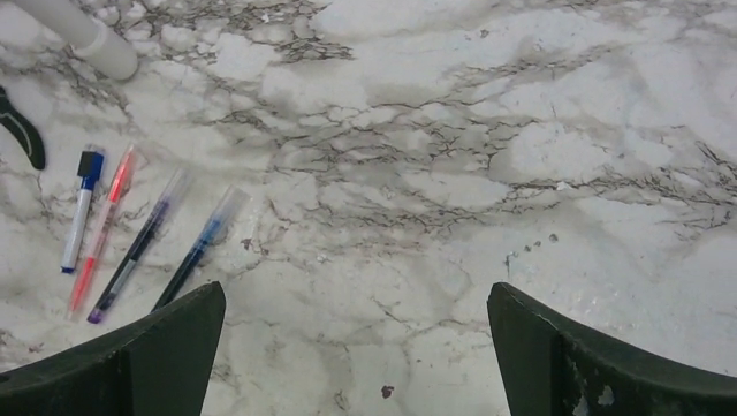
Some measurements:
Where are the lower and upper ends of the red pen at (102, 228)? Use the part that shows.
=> (69, 316) and (134, 146)
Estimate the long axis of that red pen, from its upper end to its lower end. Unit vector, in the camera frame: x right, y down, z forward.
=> (-0.30, 0.94, -0.15)
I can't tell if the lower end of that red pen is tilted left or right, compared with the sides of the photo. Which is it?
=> left
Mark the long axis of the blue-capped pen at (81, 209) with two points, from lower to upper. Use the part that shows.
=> (67, 273) and (96, 146)
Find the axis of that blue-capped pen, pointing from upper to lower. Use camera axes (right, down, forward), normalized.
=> (-0.15, 0.97, -0.19)
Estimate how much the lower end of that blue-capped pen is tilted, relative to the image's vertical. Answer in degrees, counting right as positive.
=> -13
